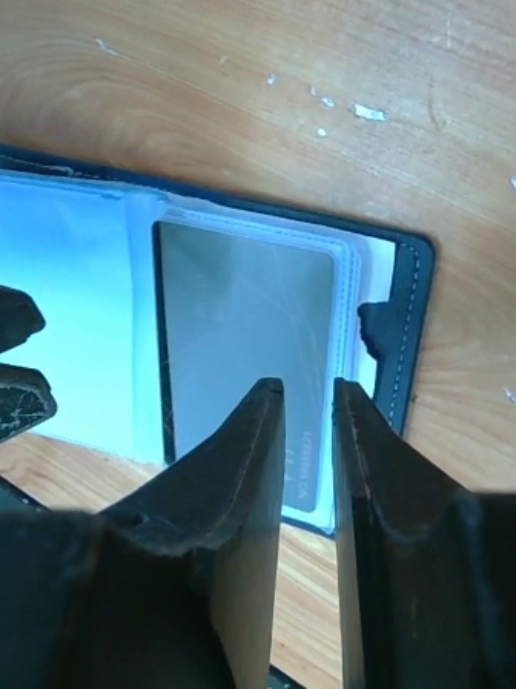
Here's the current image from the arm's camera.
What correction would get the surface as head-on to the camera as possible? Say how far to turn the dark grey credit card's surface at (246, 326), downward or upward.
Turn it 25° upward.
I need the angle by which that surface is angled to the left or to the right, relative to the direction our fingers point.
22° to the left.
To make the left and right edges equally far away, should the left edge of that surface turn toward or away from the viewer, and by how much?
Turn it 27° toward the viewer.
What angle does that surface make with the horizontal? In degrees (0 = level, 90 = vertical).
6°.
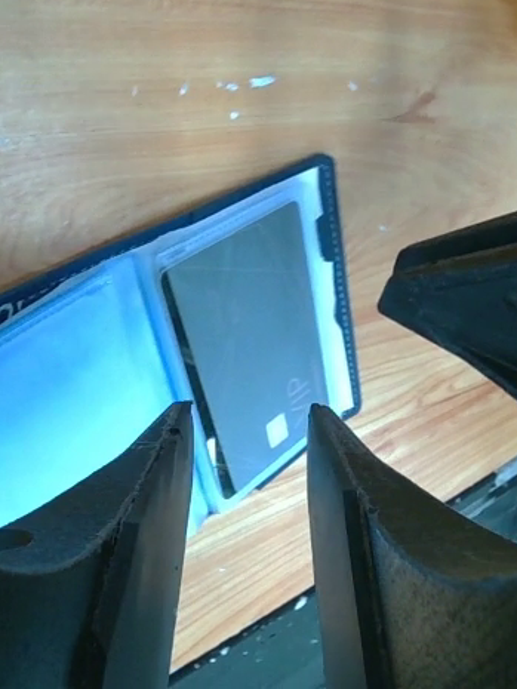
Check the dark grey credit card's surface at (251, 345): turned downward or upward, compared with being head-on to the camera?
Downward.
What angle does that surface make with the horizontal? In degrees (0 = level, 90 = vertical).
5°.
